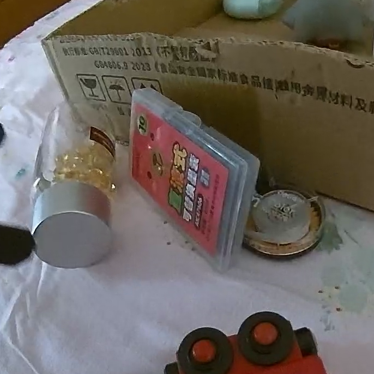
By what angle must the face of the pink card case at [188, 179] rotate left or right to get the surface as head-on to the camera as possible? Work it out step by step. Normal (right, down, forward): [-0.82, 0.24, -0.52]
Result: turn it right by 58 deg
